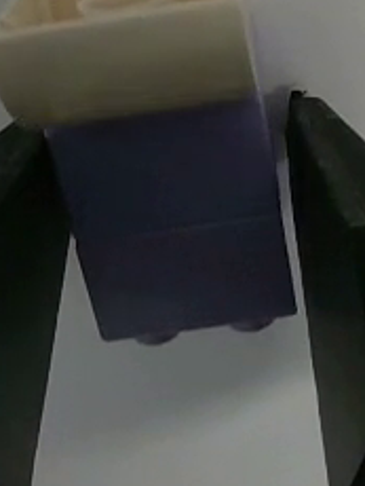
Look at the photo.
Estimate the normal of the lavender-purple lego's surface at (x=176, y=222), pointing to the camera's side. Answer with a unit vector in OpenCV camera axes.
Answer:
(-0.01, 0.62, -0.79)
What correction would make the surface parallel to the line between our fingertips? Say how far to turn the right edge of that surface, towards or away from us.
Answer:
Turn it towards us by 1 deg
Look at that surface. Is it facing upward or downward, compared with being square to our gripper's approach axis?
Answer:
Upward
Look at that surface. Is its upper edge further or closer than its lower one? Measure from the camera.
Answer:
Closer
